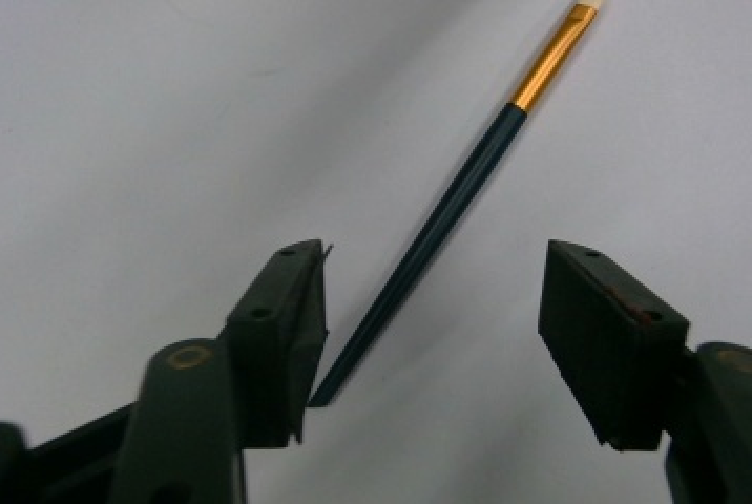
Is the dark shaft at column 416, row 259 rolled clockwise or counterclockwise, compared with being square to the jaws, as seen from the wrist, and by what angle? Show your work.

Ends: upper column 518, row 107; lower column 315, row 408
Axis, lower to upper (right, down, forward): [0.55, -0.83, -0.08]
Fingers: [0.03, -0.30, 0.95]
Result: 34 degrees clockwise

